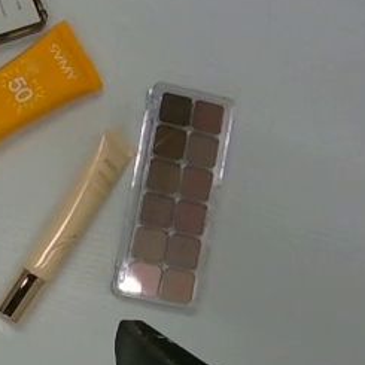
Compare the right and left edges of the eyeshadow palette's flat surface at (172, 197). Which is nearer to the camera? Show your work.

Normal (right, down, forward): (0.37, -0.15, -0.92)
Result: The left edge.

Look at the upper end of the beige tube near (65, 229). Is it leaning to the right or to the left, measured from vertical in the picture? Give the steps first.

Ends: upper (127, 137); lower (6, 318)
Result: To the right.

